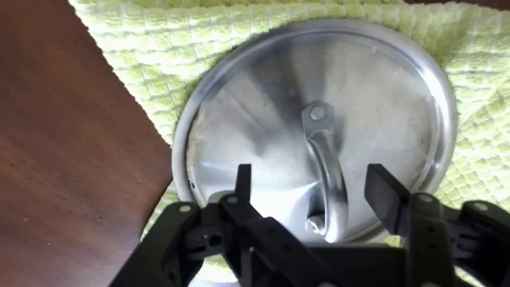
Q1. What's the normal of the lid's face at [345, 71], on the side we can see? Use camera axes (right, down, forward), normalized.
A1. (0.10, 0.44, -0.89)

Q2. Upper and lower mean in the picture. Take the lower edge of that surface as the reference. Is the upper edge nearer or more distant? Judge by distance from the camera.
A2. nearer

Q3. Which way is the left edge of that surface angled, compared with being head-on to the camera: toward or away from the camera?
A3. toward the camera

